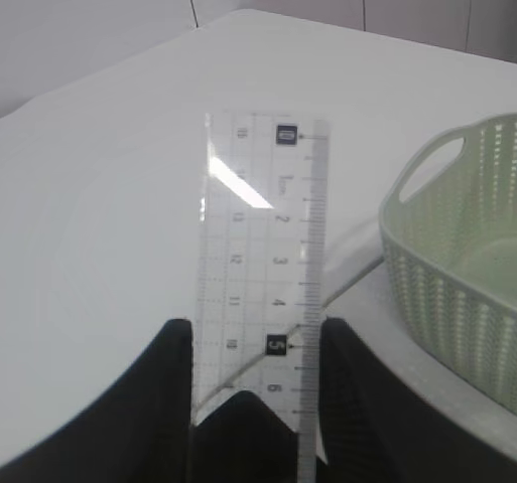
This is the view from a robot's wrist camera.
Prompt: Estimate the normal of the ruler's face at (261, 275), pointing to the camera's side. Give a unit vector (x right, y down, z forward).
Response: (-0.02, 0.10, -1.00)

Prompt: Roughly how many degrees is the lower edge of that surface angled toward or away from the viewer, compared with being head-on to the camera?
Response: 9 deg away

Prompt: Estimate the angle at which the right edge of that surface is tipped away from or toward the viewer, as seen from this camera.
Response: 1 deg toward

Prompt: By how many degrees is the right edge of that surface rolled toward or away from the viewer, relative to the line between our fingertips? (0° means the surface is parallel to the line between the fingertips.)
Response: 2 deg toward

